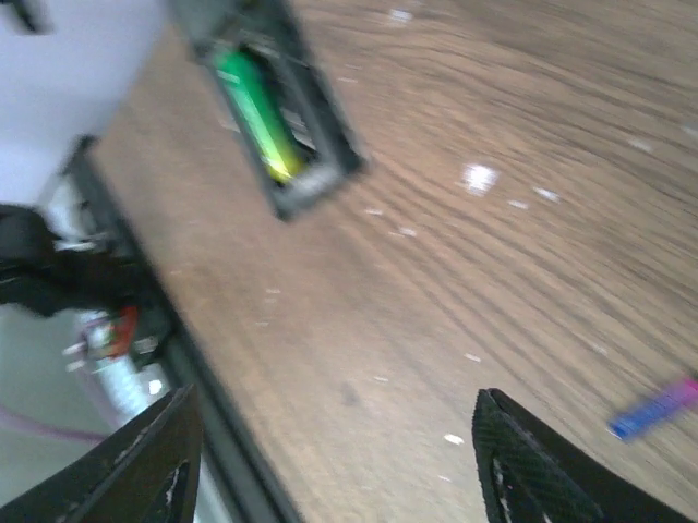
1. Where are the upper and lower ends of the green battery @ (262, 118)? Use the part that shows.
(229, 49) and (292, 180)
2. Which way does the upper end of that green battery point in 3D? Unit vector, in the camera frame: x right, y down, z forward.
[-0.44, -0.90, 0.06]
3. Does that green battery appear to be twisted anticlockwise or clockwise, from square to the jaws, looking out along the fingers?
Anticlockwise
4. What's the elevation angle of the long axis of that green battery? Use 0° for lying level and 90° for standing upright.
21°
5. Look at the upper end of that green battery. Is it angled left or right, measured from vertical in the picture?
Left
